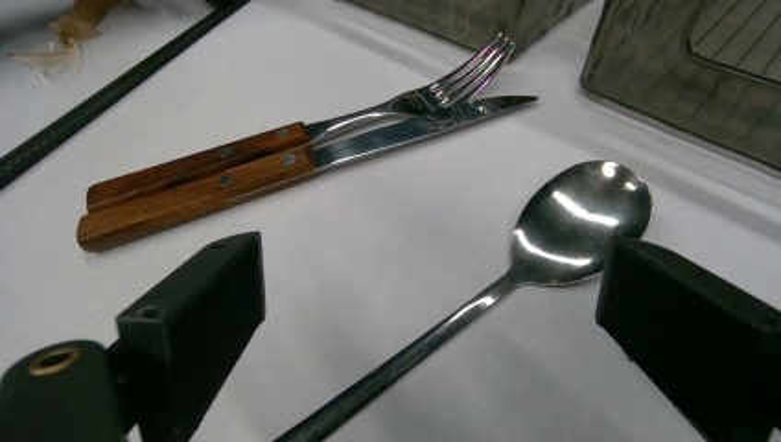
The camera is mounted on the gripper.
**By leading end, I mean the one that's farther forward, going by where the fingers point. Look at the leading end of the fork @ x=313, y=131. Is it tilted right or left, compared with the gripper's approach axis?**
Right.

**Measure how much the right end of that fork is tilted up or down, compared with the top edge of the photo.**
Up by 17°.

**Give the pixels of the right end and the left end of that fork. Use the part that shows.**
x=518, y=70 and x=83, y=201

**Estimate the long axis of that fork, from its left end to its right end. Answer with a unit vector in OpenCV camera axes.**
(0.93, -0.33, 0.18)

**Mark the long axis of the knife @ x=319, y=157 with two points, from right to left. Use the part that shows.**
x=535, y=93 and x=73, y=232

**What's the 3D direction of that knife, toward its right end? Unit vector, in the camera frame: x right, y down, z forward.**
(0.94, -0.31, 0.16)

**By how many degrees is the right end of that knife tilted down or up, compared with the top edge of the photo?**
Up by 17°.

